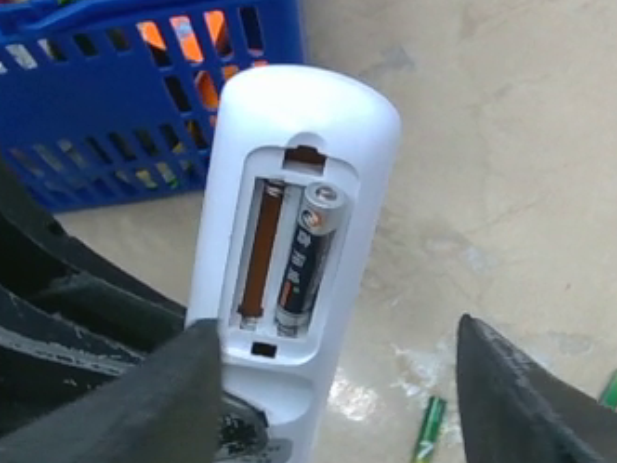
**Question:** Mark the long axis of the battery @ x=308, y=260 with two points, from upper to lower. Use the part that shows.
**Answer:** x=329, y=184 and x=286, y=336

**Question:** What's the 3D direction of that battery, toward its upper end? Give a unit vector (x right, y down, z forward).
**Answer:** [0.23, -0.84, -0.50]

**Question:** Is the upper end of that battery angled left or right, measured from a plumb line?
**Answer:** Right

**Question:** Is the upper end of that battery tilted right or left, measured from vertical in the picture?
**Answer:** Right

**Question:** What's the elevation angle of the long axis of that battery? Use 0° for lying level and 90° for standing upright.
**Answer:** 51°

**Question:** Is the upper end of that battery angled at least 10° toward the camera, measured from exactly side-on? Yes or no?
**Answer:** Yes

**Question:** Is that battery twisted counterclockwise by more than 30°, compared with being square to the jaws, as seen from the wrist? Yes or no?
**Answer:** No

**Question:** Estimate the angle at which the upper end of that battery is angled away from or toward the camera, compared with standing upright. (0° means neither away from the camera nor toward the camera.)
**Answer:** Away from the camera by 24°

